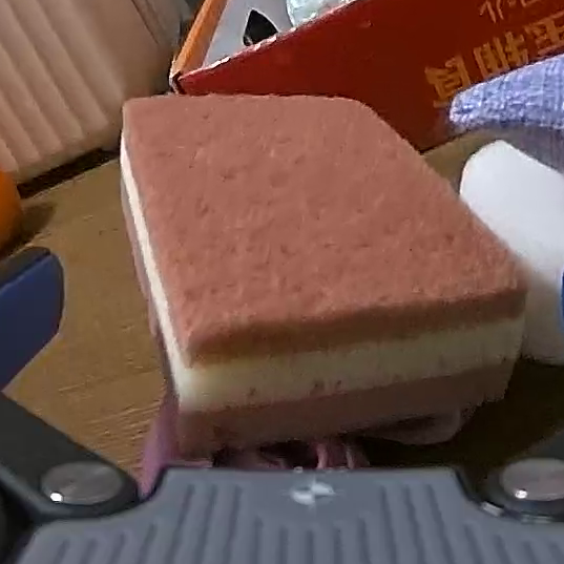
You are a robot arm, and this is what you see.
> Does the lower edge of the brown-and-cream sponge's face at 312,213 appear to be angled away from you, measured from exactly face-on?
No
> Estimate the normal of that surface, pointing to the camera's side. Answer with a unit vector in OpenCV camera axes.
x=0.05, y=-0.78, z=-0.62
